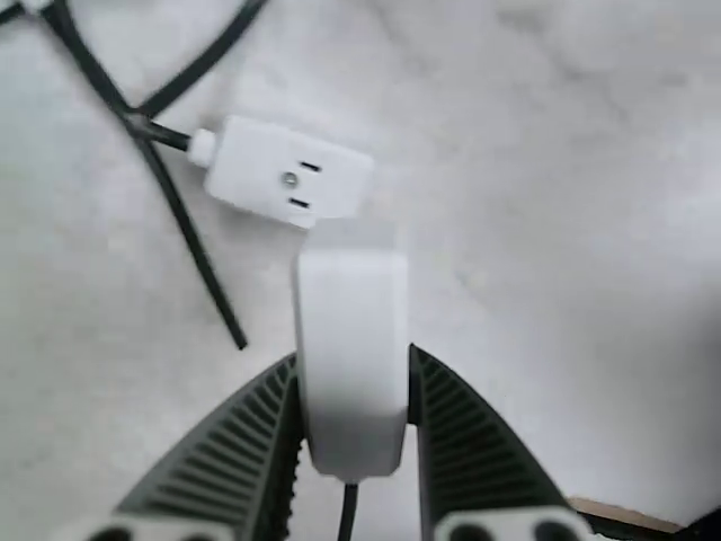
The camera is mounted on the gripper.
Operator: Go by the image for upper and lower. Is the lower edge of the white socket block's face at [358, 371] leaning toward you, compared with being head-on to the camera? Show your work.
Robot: Normal (right, down, forward): [-0.07, 0.36, -0.93]
Result: No.
